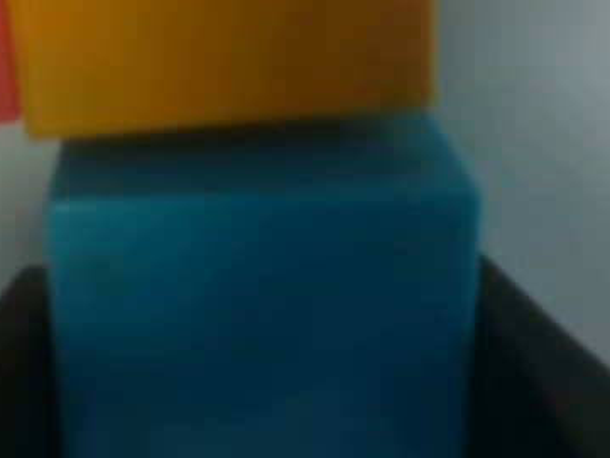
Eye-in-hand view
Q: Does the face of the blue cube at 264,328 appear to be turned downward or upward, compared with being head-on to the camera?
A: Down.
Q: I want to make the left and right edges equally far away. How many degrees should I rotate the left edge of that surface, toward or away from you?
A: Turn it away from me by 5°.
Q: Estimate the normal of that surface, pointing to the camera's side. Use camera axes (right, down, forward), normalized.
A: [0.11, 0.41, -0.91]
